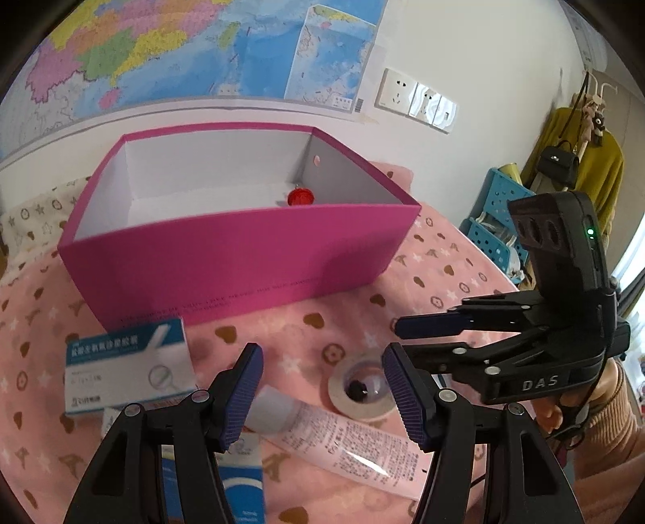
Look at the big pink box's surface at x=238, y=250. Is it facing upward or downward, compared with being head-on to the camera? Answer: Downward.
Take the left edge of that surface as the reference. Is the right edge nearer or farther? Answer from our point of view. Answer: Farther.
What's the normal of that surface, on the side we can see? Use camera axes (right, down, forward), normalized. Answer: [0.45, 0.68, -0.58]
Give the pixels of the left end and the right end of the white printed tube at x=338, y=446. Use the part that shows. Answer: x=251, y=404 and x=430, y=473
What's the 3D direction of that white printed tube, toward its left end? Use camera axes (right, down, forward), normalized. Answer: [-0.87, -0.49, 0.04]
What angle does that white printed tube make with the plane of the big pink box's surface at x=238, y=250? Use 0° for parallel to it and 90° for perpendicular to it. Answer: 48°.
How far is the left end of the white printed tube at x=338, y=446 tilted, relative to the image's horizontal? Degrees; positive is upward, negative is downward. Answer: 21
